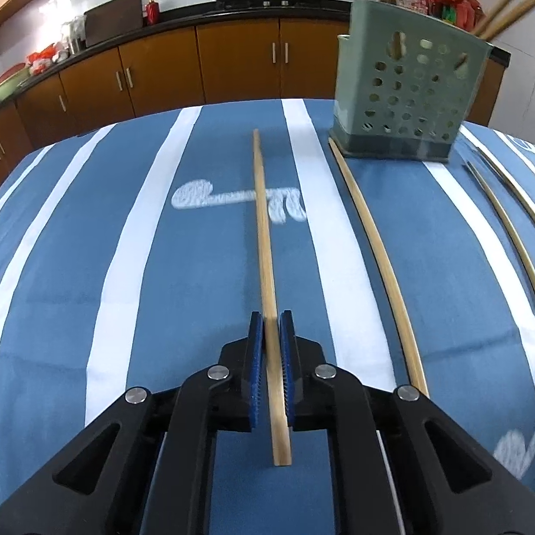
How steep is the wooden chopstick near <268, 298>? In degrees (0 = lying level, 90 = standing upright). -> 2°
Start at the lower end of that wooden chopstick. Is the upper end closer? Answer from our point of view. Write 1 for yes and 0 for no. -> 0
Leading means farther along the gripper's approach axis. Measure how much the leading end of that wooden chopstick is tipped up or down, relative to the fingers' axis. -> Up by 35°
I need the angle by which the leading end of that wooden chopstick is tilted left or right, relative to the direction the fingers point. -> Left by 5°
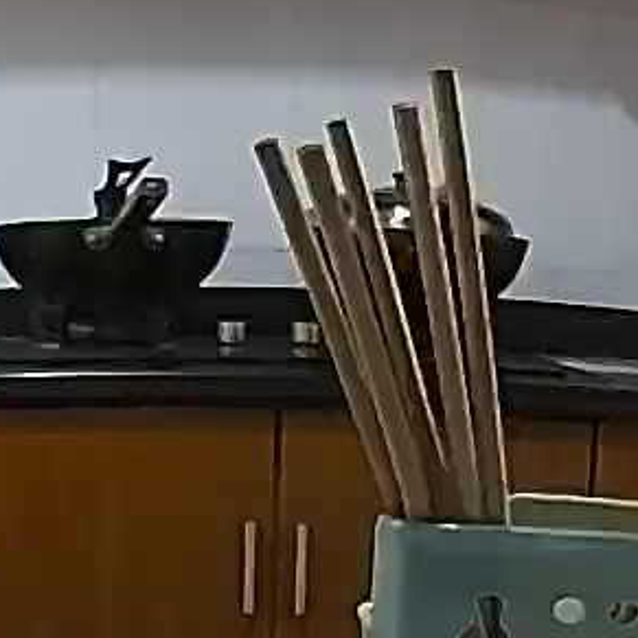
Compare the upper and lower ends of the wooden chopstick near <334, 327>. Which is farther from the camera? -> Lower
